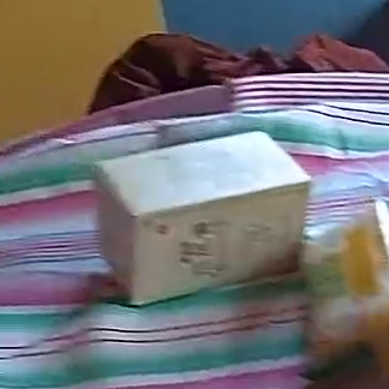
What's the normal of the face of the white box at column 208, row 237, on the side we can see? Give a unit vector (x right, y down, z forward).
x=0.44, y=0.44, z=-0.78

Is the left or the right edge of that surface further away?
right

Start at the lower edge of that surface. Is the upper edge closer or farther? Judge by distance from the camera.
closer

